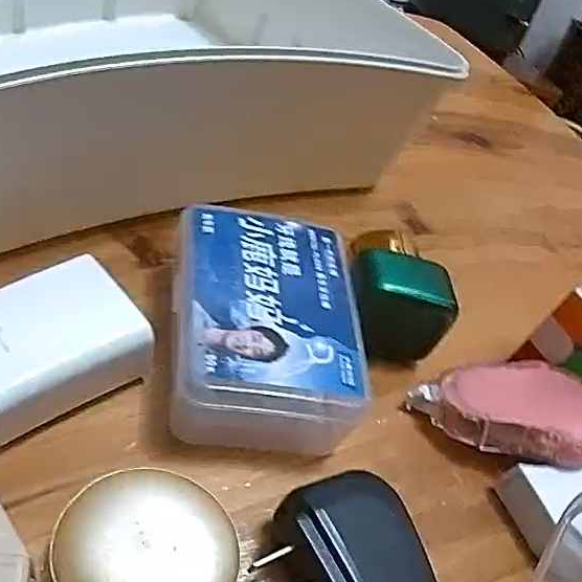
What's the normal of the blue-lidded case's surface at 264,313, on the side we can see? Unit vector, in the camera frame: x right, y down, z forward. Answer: x=0.30, y=-0.66, z=-0.69
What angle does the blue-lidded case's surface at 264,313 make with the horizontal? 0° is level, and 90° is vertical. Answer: 1 degree
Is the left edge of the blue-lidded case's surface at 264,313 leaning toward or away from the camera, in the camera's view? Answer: Toward the camera
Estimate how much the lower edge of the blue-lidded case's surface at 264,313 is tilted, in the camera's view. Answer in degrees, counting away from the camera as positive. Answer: -41
